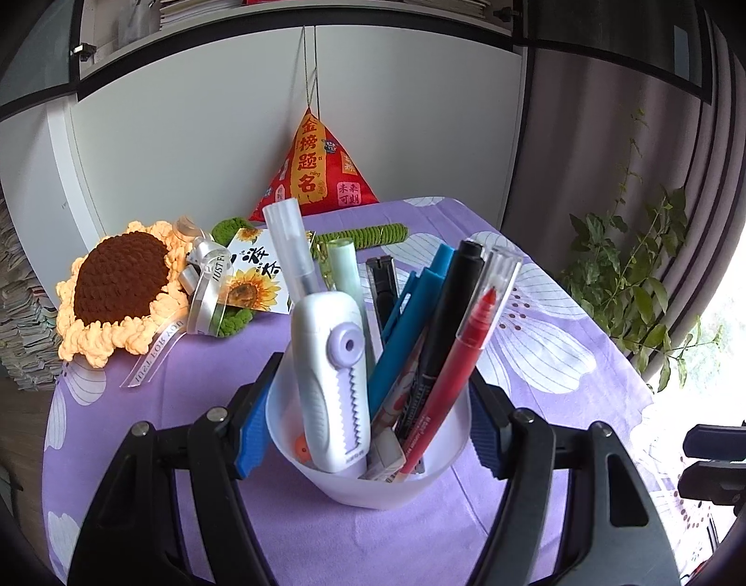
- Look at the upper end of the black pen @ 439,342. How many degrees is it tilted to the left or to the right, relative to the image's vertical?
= to the right by 21 degrees
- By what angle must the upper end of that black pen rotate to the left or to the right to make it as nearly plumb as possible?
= turn it to the left by 6 degrees
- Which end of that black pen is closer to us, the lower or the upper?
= the upper end
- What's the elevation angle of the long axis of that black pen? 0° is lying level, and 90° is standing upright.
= 60 degrees
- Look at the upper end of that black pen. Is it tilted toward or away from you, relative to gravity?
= away from me
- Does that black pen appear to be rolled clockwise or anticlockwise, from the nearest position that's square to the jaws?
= clockwise
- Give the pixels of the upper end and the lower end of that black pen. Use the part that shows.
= 473,241 and 398,439
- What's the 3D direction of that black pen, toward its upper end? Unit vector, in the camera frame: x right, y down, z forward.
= [0.25, -0.93, -0.28]
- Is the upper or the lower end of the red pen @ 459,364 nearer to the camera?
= the upper end
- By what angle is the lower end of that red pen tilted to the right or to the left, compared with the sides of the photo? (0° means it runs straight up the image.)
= to the left by 26 degrees
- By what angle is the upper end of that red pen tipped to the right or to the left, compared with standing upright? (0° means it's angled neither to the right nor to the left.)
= to the right by 3 degrees
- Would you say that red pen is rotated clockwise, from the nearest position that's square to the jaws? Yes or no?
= yes
